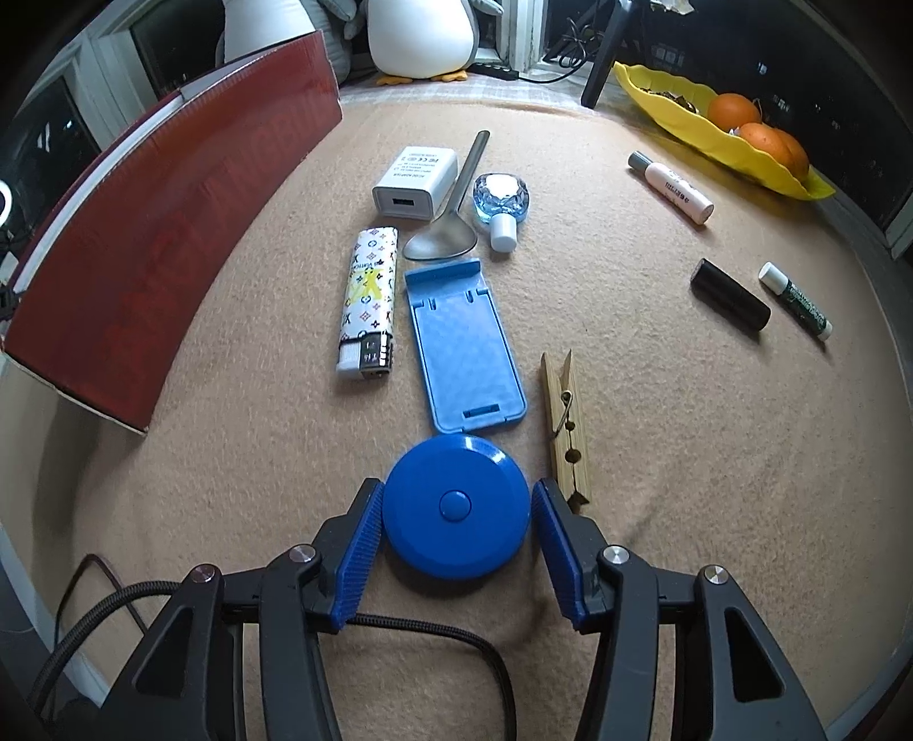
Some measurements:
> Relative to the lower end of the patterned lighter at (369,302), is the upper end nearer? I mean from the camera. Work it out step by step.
Ends: upper (377,225); lower (364,379)
Axis, lower to upper (right, down, forward): (-0.06, -0.90, 0.42)
Result: no
